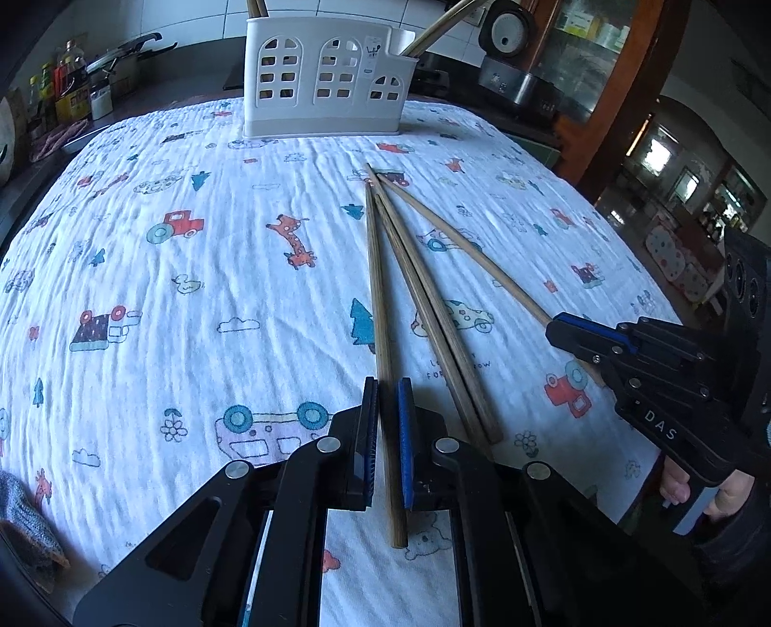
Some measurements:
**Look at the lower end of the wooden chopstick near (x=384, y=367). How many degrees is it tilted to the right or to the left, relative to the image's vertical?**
Right by 5°

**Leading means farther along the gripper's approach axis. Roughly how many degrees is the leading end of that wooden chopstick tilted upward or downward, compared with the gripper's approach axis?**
Up by 39°

